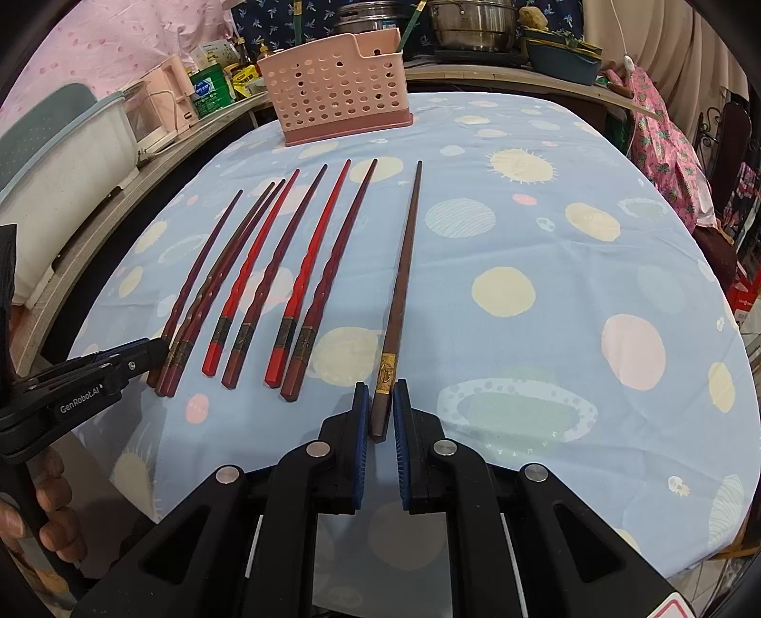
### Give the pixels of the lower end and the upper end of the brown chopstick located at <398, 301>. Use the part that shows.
<375, 442> and <420, 160>

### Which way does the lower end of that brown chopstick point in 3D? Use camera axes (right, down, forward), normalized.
(-0.16, 0.80, -0.58)

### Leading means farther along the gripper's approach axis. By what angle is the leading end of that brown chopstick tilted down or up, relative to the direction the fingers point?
up by 41°

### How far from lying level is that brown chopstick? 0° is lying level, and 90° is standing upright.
1°

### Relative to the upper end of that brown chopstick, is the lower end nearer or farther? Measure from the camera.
nearer

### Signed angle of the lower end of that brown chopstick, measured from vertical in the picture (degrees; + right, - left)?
-9

